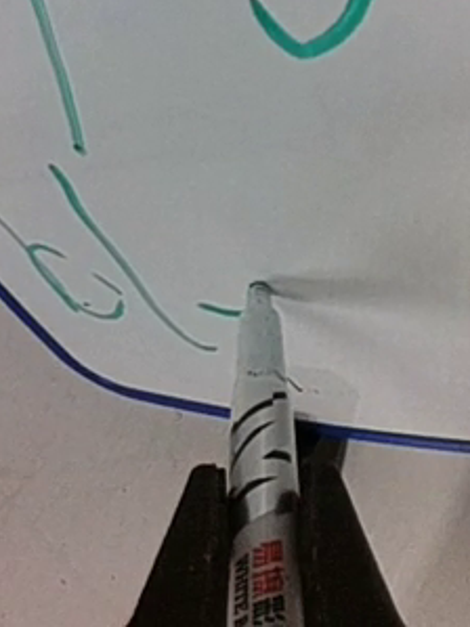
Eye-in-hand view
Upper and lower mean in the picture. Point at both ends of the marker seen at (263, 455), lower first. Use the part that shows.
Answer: (267, 626) and (259, 284)
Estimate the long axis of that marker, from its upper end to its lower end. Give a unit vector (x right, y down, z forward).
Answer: (-0.02, 0.51, -0.86)
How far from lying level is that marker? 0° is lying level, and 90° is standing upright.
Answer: 35 degrees.
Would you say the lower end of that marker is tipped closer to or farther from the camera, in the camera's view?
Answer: Closer.
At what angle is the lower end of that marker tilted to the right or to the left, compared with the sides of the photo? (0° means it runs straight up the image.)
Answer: Right by 1 degree.
